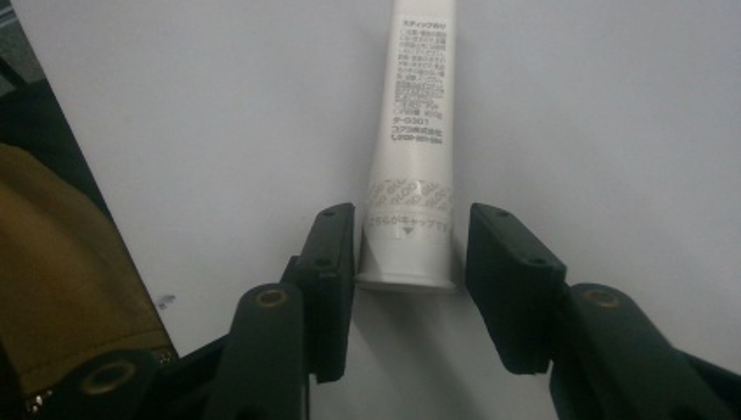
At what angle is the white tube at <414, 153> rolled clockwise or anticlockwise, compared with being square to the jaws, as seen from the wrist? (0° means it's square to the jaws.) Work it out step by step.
Ends: upper <428, 0>; lower <402, 292>
Axis, lower to upper (right, down, forward): (0.11, -0.96, 0.27)
Fingers: (0.00, -0.31, 0.95)
Result: clockwise by 8°

